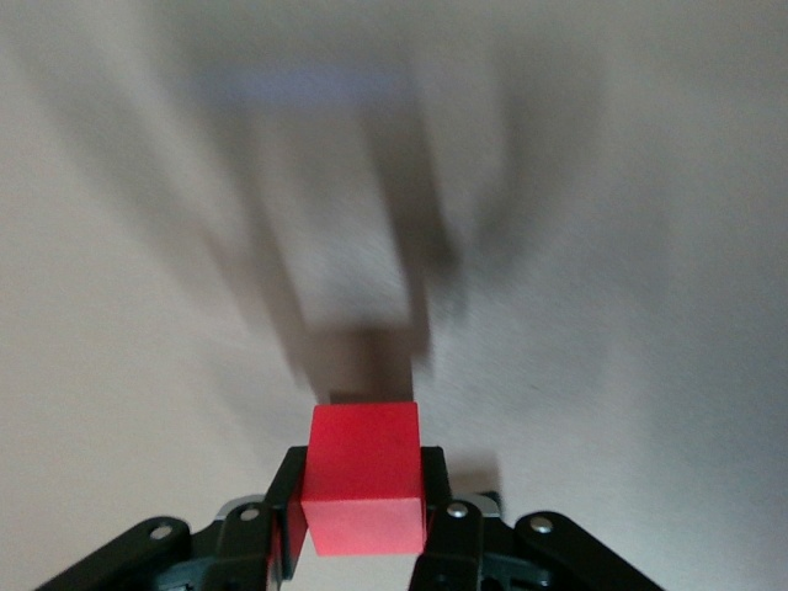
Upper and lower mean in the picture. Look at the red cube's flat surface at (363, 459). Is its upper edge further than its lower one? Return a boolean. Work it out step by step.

Normal (right, down, forward): (-0.03, -0.81, -0.59)
Result: true

